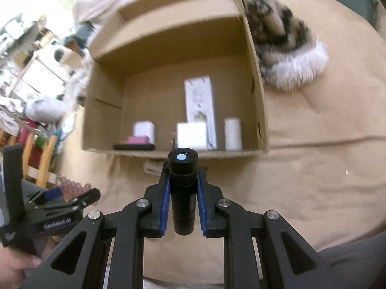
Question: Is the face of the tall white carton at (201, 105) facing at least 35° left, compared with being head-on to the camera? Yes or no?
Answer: No

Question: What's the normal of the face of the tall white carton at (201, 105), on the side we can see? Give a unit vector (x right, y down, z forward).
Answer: (-0.29, -0.03, -0.96)

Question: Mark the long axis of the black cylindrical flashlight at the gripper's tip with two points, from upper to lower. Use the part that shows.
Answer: (182, 147) and (184, 235)

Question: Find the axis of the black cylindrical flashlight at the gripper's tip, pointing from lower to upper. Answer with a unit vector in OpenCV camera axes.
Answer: (0.01, -0.91, -0.42)

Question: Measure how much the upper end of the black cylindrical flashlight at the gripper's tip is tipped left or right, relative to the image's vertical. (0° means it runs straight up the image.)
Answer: 1° left

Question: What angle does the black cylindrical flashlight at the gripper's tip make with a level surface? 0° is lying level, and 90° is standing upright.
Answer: 45°

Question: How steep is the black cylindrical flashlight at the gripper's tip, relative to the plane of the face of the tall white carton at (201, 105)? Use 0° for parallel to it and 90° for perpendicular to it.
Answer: 25°

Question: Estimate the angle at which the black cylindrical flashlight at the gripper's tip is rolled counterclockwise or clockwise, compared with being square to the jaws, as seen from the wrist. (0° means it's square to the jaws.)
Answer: 1° counterclockwise

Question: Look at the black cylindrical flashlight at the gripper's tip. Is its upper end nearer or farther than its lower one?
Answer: Nearer

